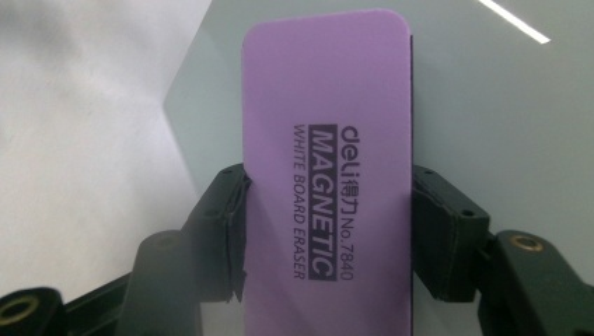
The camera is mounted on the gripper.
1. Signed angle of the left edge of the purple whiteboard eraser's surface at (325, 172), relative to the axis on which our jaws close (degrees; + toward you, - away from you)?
-14
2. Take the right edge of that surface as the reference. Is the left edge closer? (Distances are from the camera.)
no
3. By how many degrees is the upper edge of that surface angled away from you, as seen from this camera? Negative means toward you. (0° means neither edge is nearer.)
-1
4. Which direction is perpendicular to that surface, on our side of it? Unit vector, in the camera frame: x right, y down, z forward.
[-0.24, 0.01, -0.97]
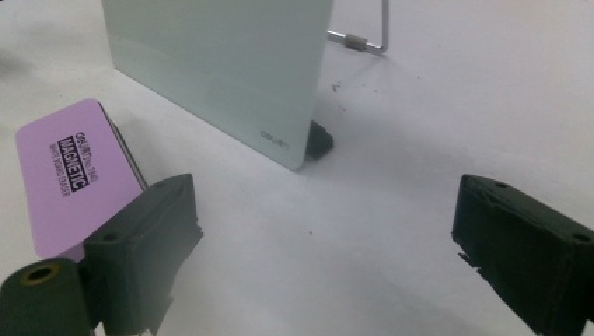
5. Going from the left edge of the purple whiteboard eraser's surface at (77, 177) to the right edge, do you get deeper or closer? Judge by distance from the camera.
closer
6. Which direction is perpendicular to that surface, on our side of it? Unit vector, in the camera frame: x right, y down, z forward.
[-0.08, -0.61, -0.79]
